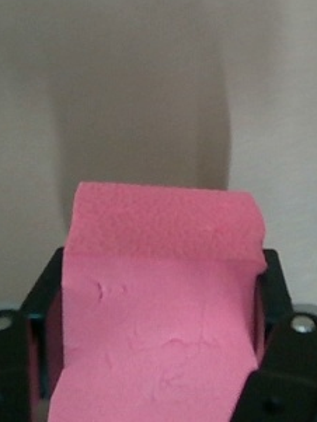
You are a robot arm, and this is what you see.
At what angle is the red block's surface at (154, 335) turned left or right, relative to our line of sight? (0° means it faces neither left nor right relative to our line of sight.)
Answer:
Right by 1°
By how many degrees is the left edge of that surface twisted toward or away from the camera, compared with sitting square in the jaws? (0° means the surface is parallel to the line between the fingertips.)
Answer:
Toward by 5°
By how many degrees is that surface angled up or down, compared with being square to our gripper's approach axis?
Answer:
Down by 3°
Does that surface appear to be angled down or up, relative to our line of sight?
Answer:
Down
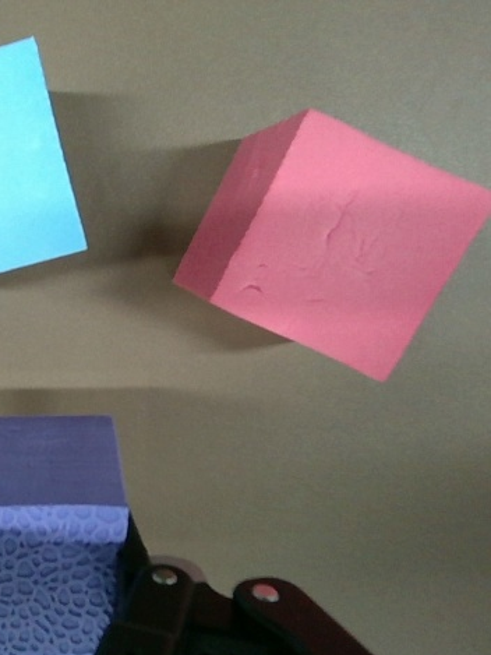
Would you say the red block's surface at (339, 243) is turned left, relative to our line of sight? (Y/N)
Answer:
N
